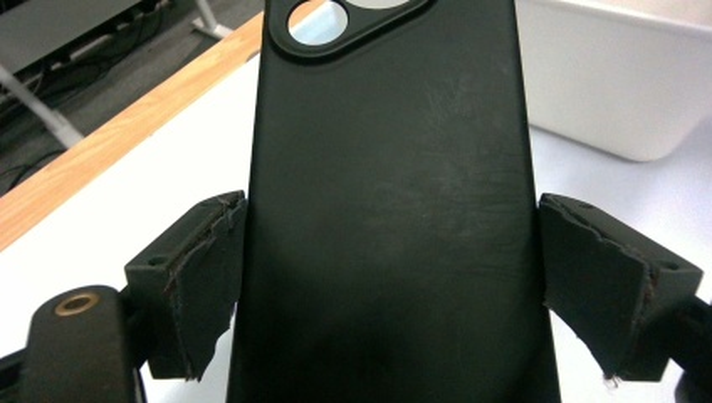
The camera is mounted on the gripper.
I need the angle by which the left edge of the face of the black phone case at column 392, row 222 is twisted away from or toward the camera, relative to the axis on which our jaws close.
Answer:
0°.
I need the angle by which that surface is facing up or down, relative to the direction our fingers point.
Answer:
30° up.
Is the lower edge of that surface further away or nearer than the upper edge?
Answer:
Nearer.
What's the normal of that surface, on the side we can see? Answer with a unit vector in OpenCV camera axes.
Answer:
x=0.01, y=-0.21, z=-0.98
